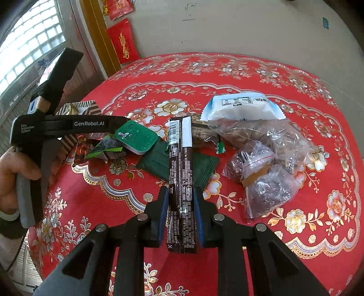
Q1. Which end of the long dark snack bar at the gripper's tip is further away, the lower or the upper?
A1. Upper.

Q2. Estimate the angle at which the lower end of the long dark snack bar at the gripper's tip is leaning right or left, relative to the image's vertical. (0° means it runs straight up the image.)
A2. Right by 1 deg.

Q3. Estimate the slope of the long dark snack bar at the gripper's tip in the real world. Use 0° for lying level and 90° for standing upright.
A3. 6 deg.

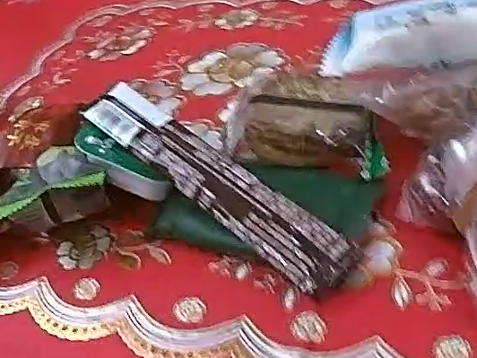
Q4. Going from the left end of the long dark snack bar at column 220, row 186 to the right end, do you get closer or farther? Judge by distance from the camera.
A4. Closer.

